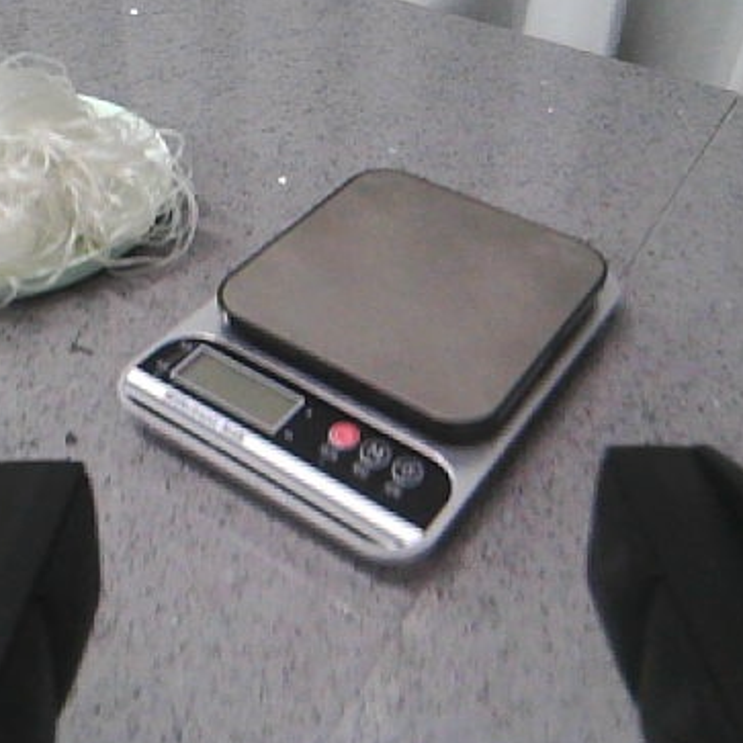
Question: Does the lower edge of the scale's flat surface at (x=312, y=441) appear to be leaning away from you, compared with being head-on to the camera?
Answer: nope

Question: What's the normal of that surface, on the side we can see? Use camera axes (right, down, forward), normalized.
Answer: x=0.02, y=-0.64, z=-0.77

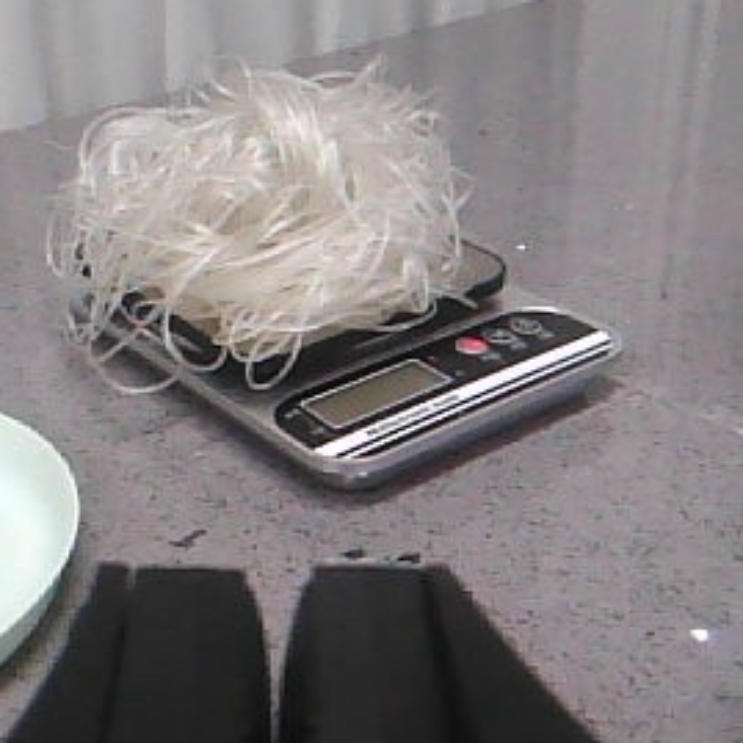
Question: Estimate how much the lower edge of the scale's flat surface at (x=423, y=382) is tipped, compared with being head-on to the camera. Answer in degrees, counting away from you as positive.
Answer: -58

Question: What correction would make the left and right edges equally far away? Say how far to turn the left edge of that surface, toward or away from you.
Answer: turn it away from me by 6°

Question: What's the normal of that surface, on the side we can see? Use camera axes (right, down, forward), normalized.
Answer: x=0.04, y=-0.85, z=-0.53

